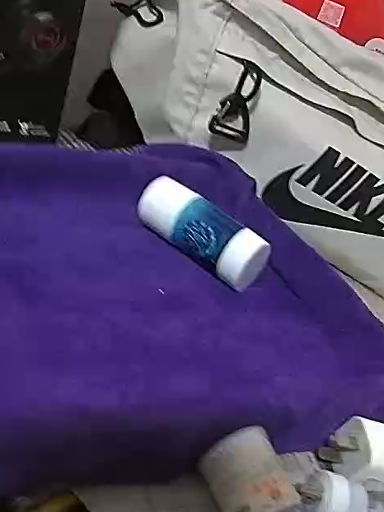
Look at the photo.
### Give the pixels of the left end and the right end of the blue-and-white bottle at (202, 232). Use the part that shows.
(142, 192) and (259, 275)

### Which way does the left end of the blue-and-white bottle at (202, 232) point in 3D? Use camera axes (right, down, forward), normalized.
x=-0.75, y=-0.55, z=0.36

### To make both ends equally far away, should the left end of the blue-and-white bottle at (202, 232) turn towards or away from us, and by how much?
turn it 22 degrees towards us

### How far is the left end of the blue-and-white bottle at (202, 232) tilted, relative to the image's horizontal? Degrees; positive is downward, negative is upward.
-36

